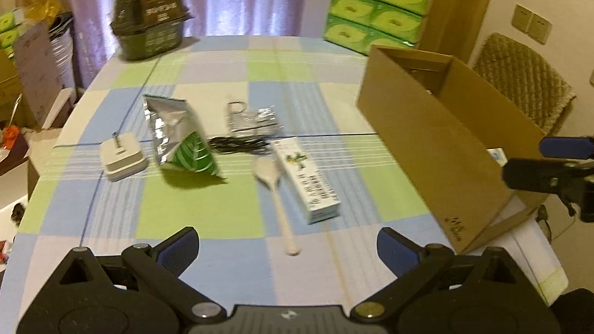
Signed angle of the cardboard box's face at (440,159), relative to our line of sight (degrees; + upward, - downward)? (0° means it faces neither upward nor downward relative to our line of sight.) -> -10
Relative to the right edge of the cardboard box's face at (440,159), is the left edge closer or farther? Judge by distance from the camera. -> farther
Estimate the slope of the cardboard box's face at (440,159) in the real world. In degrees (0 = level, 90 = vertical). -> 87 deg
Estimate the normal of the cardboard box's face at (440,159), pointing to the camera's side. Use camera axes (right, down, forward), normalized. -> [-0.96, 0.14, -0.26]
